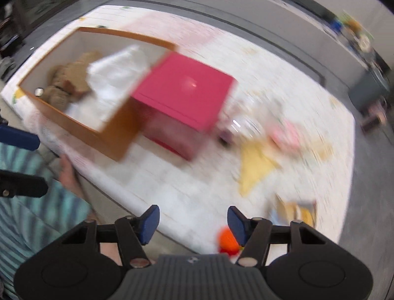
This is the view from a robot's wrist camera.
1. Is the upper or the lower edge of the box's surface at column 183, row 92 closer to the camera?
The lower edge
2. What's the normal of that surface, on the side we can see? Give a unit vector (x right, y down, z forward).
(0.12, -0.38, -0.92)
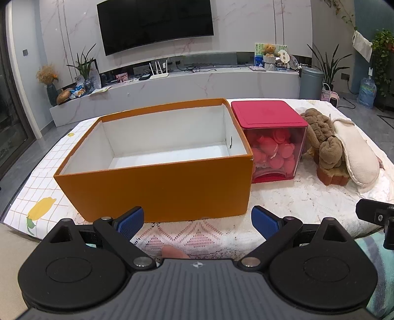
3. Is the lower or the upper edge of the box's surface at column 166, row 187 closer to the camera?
The upper edge
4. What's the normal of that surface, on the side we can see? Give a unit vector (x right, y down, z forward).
(0.02, 0.62, -0.78)
